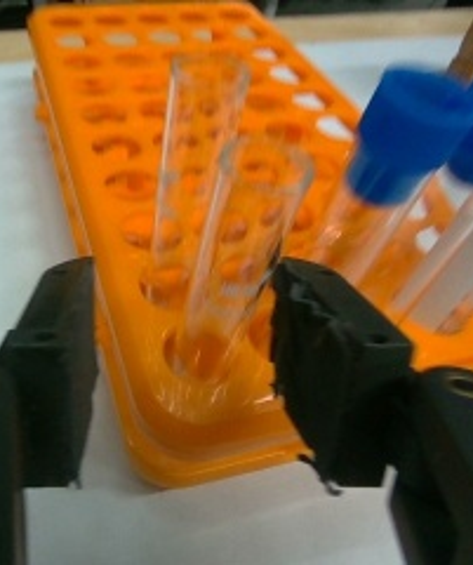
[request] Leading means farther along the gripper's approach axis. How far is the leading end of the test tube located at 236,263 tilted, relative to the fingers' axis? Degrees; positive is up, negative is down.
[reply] -63
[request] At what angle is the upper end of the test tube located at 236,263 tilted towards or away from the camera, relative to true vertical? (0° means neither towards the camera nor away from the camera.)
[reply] away from the camera by 4 degrees
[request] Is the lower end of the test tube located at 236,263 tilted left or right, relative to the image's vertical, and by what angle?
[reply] left by 18 degrees
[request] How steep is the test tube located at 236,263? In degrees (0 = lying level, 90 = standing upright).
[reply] 86 degrees
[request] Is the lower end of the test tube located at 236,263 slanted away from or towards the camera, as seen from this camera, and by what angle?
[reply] away from the camera by 42 degrees
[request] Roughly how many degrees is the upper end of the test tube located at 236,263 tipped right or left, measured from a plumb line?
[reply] right by 2 degrees
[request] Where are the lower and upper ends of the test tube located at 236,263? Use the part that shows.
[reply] 196,380 and 276,140
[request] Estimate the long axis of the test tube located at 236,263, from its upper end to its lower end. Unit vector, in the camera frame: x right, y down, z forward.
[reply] [-0.24, 0.71, 0.66]
